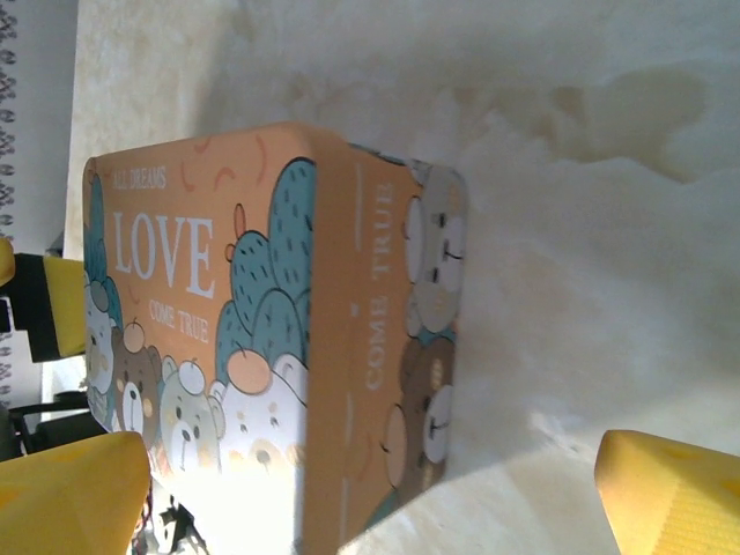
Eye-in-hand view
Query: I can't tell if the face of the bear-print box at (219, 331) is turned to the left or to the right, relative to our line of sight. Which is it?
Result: left
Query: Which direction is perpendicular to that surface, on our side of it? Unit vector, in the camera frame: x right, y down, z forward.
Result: x=-0.68, y=0.06, z=-0.73
